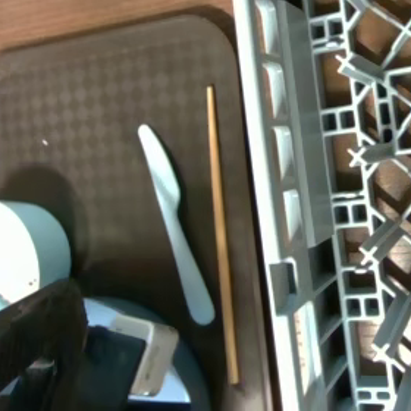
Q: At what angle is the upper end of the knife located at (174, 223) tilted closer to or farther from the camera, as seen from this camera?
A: 0 degrees.
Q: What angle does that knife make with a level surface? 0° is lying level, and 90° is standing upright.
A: 1 degree.
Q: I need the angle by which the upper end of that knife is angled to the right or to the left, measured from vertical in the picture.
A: Left by 15 degrees.
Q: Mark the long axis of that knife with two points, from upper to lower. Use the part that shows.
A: (147, 124) and (203, 325)
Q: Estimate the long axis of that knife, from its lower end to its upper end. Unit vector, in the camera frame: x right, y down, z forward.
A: (-0.28, -0.96, 0.02)
